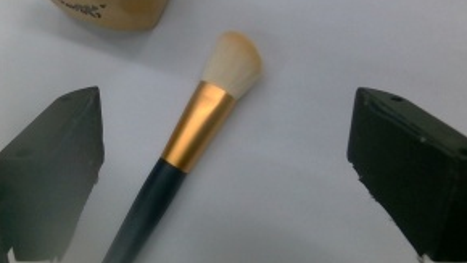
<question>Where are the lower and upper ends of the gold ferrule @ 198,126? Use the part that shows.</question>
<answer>173,165 and 221,89</answer>
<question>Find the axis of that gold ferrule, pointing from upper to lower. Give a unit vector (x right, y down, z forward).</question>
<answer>(-0.53, 0.85, -0.07)</answer>
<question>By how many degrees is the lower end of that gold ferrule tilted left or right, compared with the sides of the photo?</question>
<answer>left by 32 degrees</answer>
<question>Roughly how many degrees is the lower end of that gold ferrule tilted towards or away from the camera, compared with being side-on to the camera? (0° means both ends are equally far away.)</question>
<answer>towards the camera by 2 degrees</answer>
